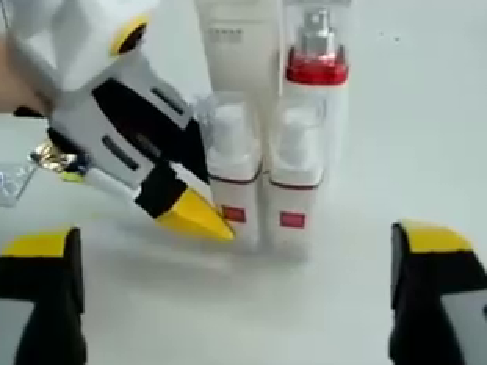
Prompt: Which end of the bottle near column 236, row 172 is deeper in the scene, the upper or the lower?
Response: Lower.

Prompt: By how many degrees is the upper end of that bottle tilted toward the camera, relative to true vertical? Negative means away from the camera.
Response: -5

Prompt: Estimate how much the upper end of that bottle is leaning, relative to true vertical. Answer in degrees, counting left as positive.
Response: 0

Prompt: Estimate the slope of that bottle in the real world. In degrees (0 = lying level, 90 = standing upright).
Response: 85 deg.

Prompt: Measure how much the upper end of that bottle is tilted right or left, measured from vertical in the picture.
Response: 7 deg left.

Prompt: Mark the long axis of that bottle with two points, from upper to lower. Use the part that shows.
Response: column 226, row 93 and column 246, row 251

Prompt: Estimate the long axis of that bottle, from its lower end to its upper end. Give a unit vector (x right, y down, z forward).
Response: [-0.08, -0.74, -0.67]

